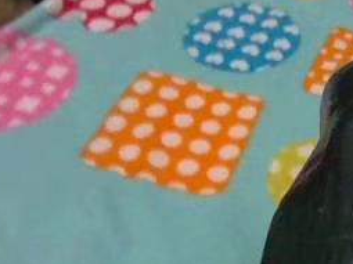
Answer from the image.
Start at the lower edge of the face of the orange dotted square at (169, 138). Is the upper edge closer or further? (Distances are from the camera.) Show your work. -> Normal (right, down, forward): x=-0.03, y=-0.71, z=-0.70
Result: further
